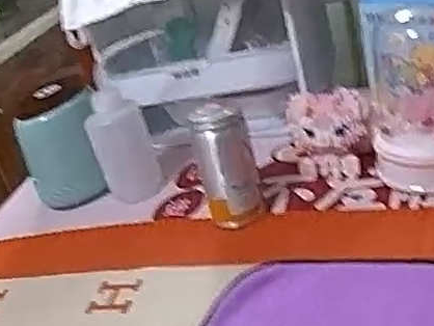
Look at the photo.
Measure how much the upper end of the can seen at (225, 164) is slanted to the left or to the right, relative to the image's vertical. Left by 13 degrees
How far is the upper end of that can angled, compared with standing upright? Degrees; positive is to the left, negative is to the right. -3
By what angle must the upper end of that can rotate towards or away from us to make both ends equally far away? Turn it away from us by 18 degrees
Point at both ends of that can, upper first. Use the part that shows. (212, 101) and (240, 227)
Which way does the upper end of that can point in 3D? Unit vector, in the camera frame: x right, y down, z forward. (-0.23, -0.92, -0.31)
